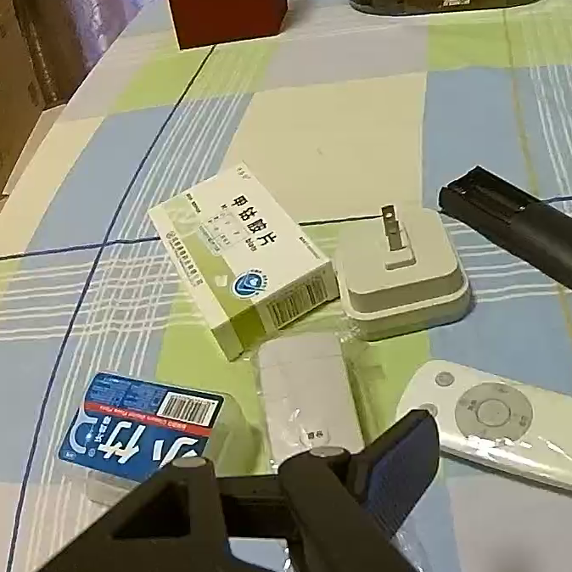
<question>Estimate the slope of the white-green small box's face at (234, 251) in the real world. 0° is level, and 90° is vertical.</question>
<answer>1°</answer>
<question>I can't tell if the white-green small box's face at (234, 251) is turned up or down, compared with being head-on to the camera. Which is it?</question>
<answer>up</answer>
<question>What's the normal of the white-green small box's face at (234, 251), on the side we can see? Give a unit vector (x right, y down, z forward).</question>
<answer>(-0.24, -0.69, -0.69)</answer>
